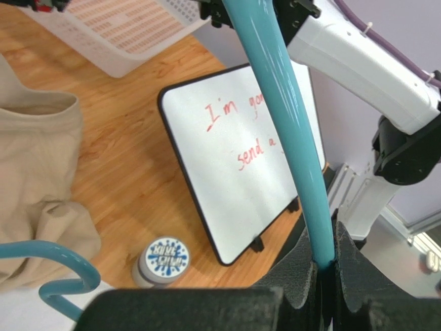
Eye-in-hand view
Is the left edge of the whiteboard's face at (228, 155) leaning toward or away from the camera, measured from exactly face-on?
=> Toward.
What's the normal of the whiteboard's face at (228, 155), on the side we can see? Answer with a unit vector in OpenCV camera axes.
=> [0.72, 0.01, -0.69]
